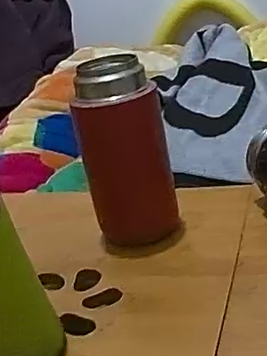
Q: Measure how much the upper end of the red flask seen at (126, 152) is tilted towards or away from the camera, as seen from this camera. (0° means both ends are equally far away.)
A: 20° towards
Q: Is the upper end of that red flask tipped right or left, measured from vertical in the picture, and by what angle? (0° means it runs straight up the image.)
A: 12° left
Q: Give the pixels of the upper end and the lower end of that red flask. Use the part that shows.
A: (107, 55) and (148, 248)
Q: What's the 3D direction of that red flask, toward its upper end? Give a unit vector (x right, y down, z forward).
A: [-0.19, -0.91, -0.37]
